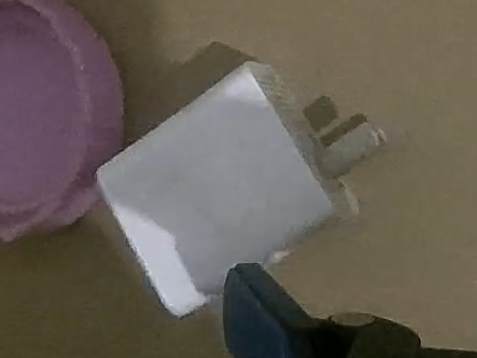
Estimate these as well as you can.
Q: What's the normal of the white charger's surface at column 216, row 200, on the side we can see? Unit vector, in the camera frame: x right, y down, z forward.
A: x=-0.29, y=0.01, z=-0.96
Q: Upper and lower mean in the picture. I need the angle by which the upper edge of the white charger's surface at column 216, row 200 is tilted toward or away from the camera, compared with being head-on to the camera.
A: toward by 2 degrees
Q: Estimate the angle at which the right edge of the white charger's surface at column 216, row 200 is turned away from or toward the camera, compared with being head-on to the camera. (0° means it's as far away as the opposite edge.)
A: toward by 18 degrees
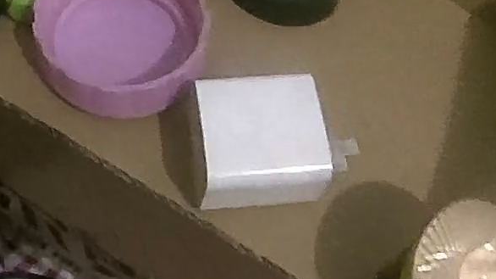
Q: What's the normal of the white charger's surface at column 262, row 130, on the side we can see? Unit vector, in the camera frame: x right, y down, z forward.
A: x=0.22, y=-0.45, z=-0.86
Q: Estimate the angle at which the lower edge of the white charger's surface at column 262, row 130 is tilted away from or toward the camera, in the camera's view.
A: toward by 29 degrees
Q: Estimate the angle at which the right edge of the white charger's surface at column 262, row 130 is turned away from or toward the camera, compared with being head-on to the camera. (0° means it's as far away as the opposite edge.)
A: away by 16 degrees
